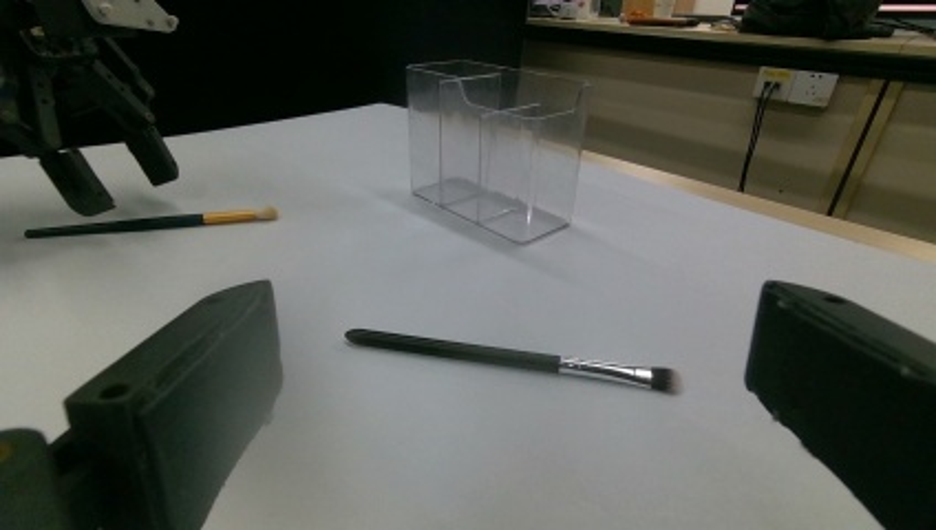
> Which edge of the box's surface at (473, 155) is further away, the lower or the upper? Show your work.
Normal (right, down, forward): (-0.73, 0.33, -0.60)
Result: Lower.
